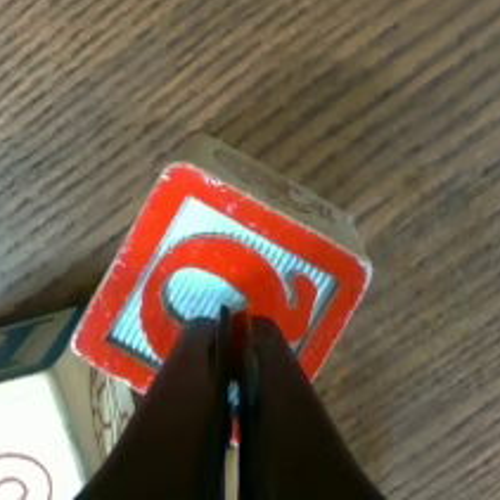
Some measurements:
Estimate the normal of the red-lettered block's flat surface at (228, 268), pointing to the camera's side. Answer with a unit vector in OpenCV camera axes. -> (0.01, 0.29, -0.96)
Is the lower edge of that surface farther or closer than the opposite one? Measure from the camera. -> farther
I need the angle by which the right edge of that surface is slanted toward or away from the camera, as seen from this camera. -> toward by 1 degree
